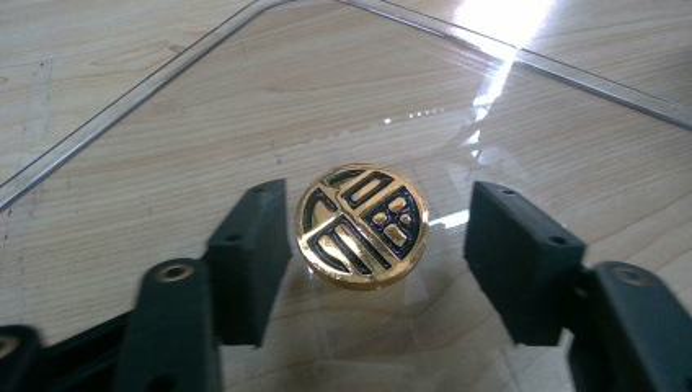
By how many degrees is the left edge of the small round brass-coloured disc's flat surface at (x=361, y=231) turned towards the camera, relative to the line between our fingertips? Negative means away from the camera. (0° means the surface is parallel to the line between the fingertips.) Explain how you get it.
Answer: Normal (right, down, forward): x=0.03, y=-0.43, z=-0.90
Line between the fingertips: x=1.00, y=0.00, z=0.00
Result: 2
